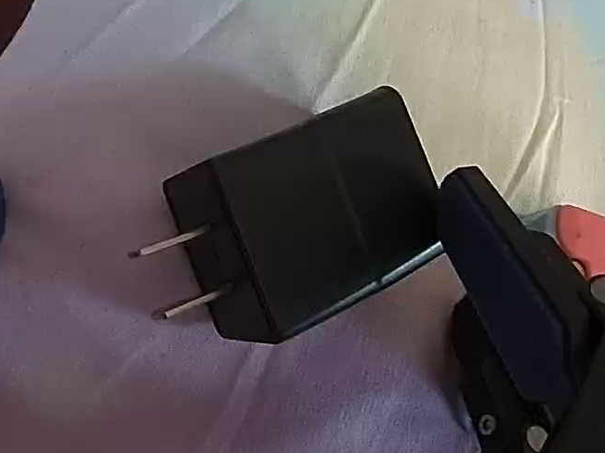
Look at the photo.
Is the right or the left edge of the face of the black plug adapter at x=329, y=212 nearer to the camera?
Left.
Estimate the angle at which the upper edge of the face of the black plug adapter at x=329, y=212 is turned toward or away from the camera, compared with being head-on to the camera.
Away by 9°.
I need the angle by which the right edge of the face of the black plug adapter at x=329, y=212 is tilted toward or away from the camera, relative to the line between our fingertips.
Away by 12°.
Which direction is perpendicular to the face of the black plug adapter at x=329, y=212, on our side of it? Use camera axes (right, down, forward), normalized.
x=0.36, y=-0.12, z=-0.93
